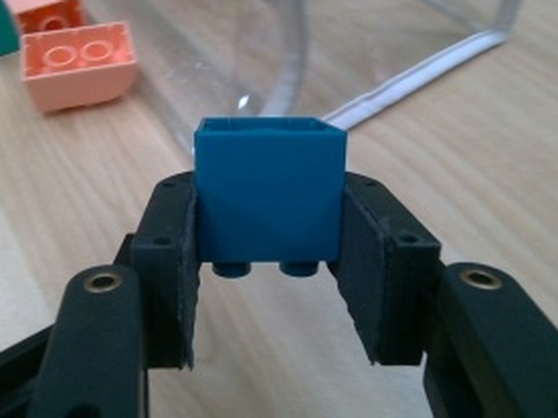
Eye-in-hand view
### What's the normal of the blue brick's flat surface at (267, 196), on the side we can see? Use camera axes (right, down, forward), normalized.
x=0.11, y=0.28, z=-0.95

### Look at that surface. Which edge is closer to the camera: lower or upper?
upper

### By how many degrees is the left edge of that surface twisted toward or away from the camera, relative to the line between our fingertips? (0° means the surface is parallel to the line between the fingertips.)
0 degrees

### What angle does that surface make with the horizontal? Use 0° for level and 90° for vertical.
49 degrees

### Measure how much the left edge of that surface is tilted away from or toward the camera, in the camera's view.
toward by 5 degrees

